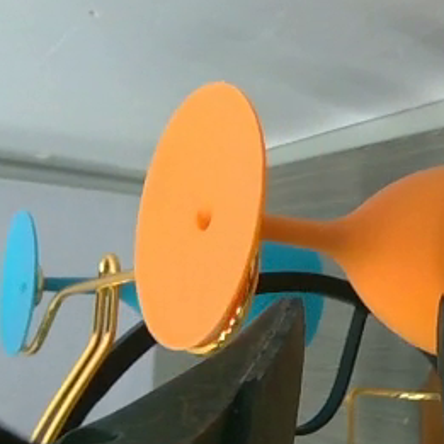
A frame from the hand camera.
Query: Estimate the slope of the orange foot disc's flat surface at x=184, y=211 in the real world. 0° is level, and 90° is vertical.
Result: 4 deg
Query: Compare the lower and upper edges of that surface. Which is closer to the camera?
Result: The lower edge
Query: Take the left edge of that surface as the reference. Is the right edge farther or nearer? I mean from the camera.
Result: Nearer
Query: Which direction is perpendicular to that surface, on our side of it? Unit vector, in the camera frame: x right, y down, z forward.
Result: x=-0.86, y=-0.17, z=-0.49
